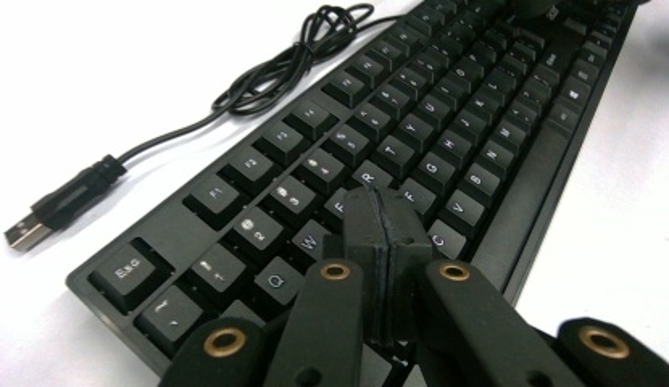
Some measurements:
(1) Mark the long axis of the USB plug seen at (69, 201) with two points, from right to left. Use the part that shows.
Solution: (119, 163) and (10, 245)
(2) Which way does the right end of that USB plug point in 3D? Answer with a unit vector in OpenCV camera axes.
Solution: (0.60, -0.69, 0.41)
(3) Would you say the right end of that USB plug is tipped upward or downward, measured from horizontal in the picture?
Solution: up
